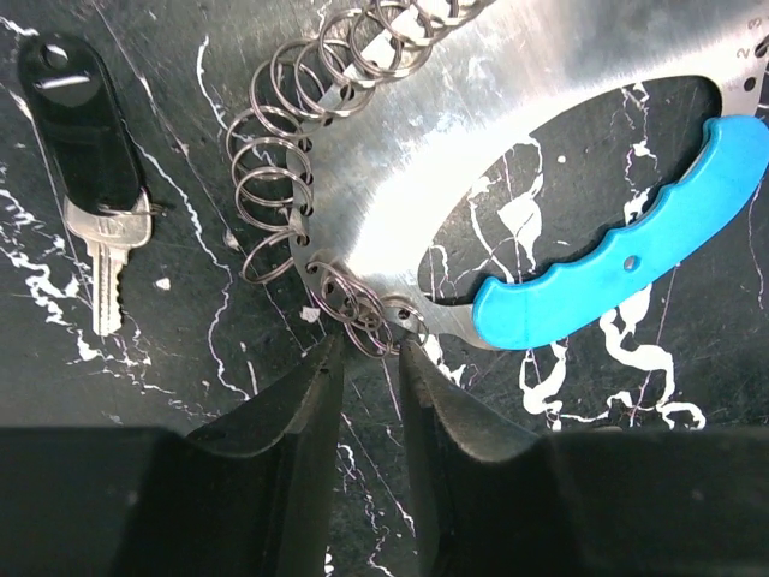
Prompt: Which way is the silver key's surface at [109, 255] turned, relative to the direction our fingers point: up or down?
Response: Up

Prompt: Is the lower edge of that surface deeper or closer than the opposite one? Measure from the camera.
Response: Deeper

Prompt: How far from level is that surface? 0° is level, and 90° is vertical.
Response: 3°

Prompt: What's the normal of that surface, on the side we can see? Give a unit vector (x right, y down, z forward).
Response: x=0.11, y=0.42, z=-0.90

